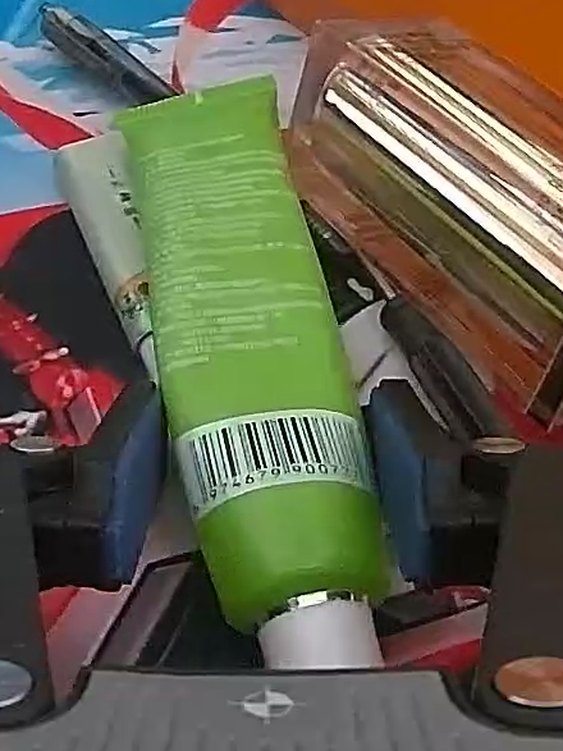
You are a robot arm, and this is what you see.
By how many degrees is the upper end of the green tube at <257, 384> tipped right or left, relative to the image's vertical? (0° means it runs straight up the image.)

12 degrees left

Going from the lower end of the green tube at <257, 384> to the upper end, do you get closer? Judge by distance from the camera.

No

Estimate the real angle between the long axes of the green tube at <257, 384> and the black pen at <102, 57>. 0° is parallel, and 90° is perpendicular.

34 degrees

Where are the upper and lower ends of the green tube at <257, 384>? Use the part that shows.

<194, 89> and <322, 676>

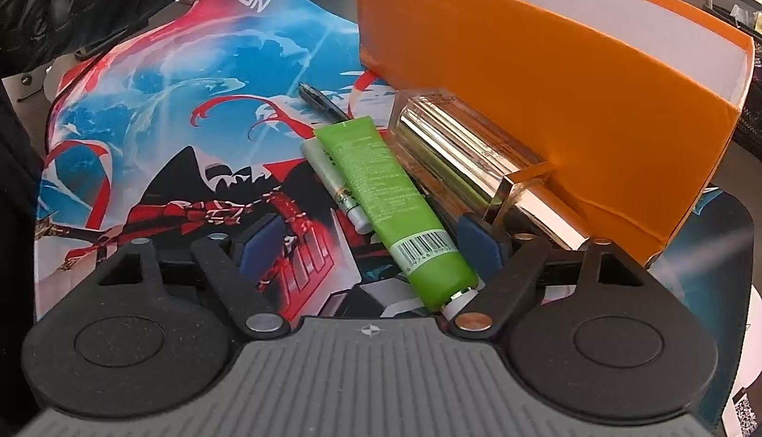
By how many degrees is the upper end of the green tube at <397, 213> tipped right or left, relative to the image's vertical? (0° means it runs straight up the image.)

34 degrees left

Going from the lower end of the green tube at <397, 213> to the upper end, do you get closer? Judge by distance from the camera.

No

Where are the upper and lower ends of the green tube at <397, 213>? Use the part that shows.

<334, 118> and <462, 307>

